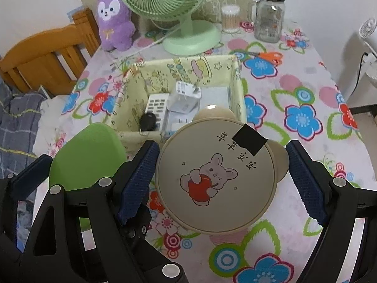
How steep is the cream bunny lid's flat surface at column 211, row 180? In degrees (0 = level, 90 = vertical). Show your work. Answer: Normal (right, down, forward): (-0.23, -0.17, -0.96)
Up: (-0.19, -0.45, -0.87)
Result: 17°
